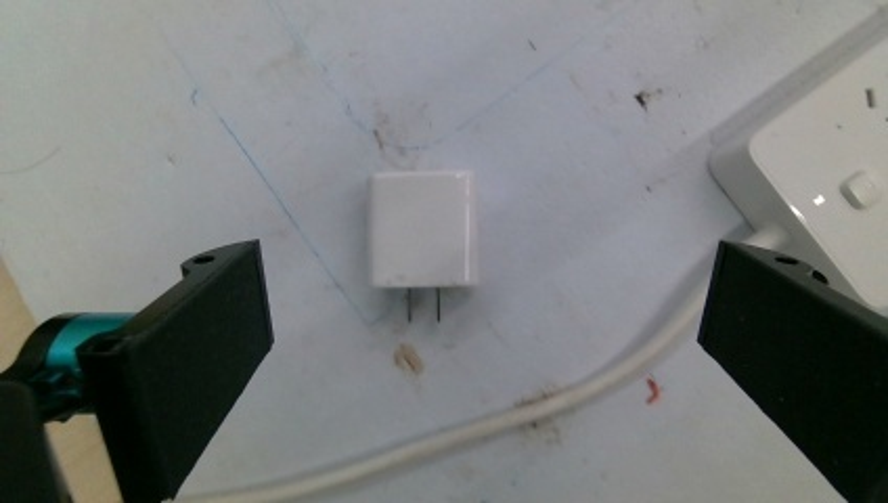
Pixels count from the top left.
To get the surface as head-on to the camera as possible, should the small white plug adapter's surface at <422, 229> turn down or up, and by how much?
turn it down by 10 degrees
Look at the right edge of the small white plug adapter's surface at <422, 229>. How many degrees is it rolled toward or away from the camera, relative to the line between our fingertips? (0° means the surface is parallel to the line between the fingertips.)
toward by 1 degree
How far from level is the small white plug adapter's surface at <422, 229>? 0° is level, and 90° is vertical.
4 degrees
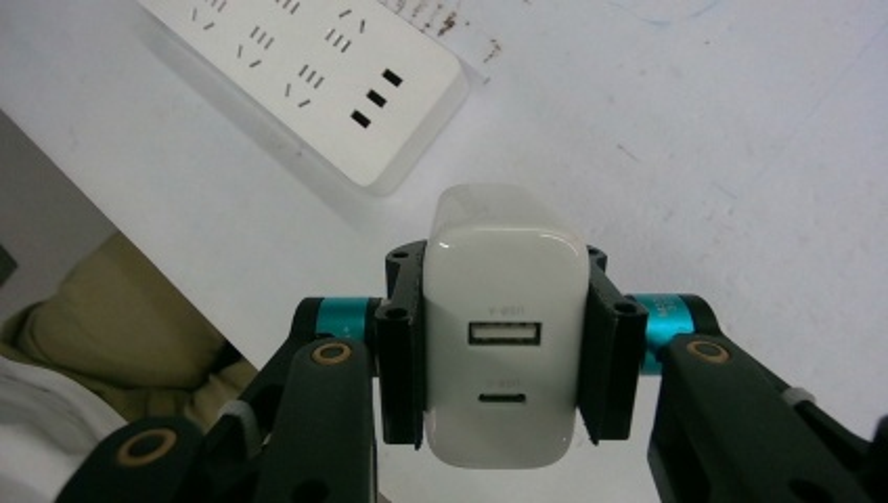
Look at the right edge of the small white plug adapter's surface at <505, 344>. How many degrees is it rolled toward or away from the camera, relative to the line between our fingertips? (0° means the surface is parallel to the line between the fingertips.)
0 degrees
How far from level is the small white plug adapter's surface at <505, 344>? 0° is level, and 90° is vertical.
22 degrees
